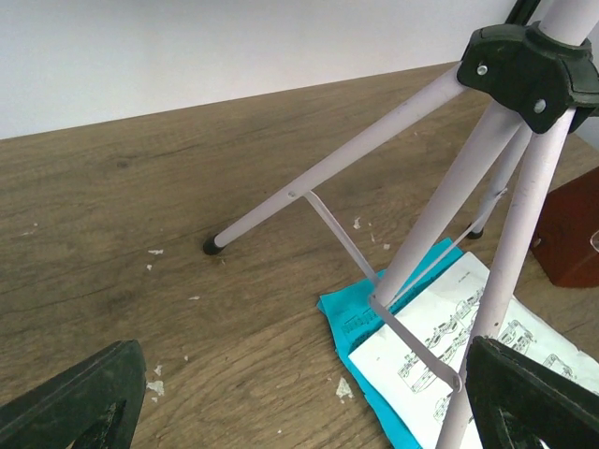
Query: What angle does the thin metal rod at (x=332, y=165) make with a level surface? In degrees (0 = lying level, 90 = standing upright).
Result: 58°
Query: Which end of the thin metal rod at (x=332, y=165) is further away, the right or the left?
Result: the left end
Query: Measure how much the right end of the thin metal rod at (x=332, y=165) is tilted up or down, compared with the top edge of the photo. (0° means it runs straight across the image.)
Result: up by 34°
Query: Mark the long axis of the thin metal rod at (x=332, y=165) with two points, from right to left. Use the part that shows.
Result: (x=463, y=76) and (x=215, y=244)
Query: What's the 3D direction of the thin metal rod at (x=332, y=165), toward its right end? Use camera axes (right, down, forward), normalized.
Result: x=0.60, y=-0.33, z=-0.73
